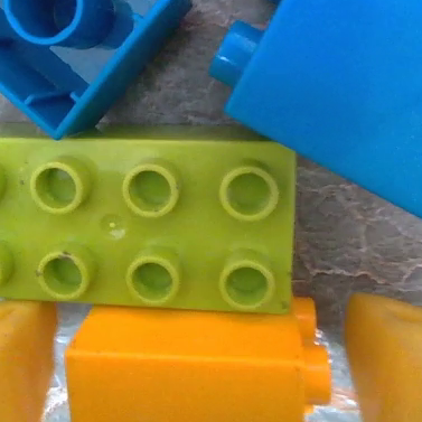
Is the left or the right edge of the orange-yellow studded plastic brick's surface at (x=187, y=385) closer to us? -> Right.
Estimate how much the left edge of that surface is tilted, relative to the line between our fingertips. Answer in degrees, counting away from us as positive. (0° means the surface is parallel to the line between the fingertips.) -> 6
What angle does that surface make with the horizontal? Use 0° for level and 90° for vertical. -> 3°.
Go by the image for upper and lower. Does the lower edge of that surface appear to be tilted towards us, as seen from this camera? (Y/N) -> N
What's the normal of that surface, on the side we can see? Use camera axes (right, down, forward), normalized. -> [-0.08, 0.27, -0.96]
